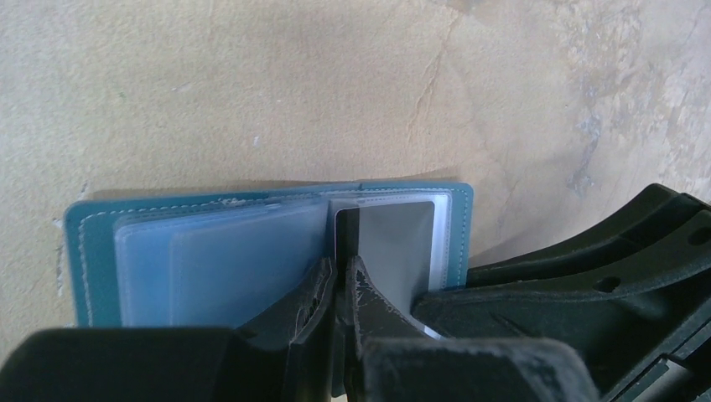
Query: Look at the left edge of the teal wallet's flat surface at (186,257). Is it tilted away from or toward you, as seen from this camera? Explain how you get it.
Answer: Normal (right, down, forward): [0.53, 0.22, -0.82]
Result: toward
